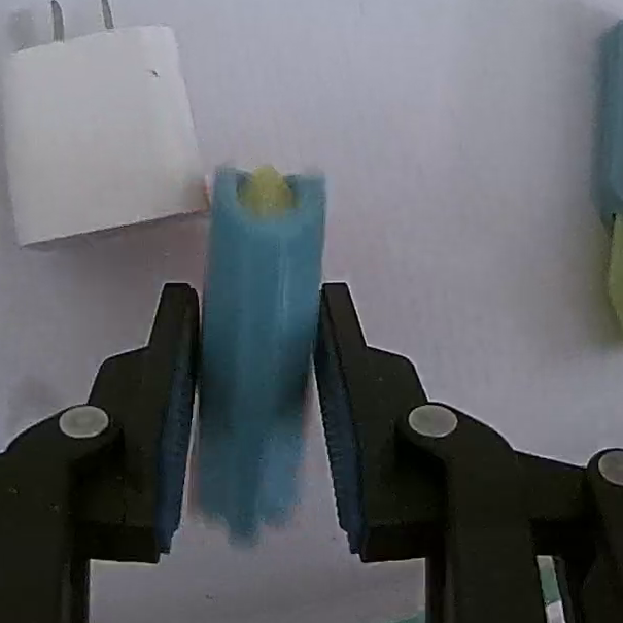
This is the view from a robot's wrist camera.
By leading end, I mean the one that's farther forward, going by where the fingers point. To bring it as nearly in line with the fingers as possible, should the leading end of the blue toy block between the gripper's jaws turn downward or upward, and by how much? turn it down by 71 deg
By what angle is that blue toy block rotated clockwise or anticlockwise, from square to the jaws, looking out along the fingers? clockwise by 3 deg
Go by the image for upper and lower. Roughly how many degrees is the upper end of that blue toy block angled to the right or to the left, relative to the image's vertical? right by 4 deg
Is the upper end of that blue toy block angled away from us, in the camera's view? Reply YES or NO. NO
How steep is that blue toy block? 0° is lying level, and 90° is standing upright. 8 deg
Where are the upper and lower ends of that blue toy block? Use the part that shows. [267, 167] and [244, 545]
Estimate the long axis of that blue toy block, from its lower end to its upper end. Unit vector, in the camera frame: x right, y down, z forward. [0.06, -0.98, -0.20]
